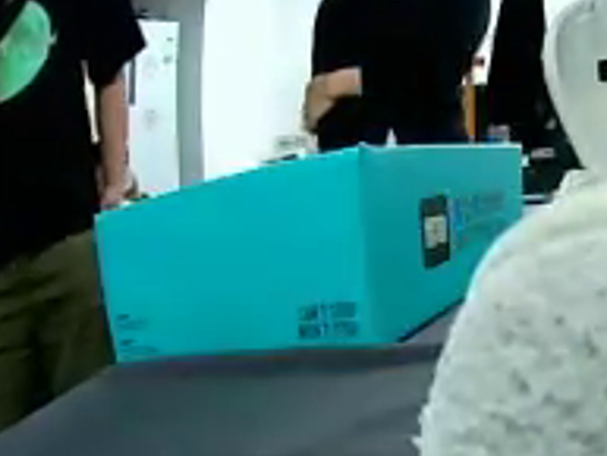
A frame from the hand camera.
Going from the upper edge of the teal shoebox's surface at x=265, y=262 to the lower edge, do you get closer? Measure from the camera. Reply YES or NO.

NO

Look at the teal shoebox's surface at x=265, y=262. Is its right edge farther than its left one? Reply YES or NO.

NO

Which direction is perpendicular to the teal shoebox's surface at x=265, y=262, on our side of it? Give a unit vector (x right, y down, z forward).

(-0.58, 0.12, -0.81)

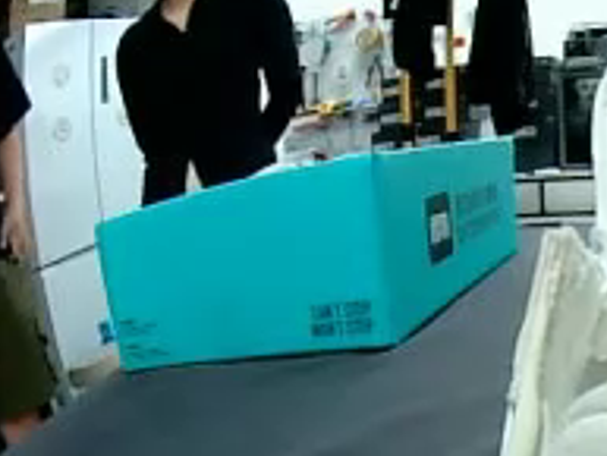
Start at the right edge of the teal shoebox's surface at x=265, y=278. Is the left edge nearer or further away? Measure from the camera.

Further away.

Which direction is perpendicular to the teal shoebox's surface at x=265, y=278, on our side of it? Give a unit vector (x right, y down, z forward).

(-0.51, 0.17, -0.84)

